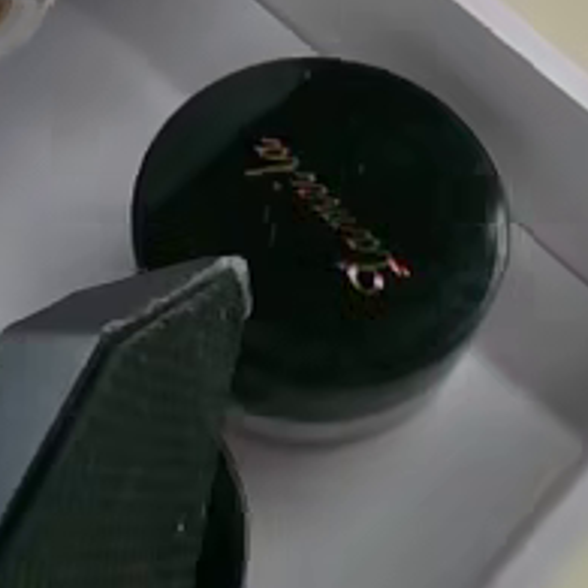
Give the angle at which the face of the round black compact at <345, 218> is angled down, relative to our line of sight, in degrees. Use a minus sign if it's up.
-27
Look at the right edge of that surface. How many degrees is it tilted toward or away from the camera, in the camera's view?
Away from the camera by 7°
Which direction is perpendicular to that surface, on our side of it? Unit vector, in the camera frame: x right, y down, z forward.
(0.07, -0.40, -0.91)
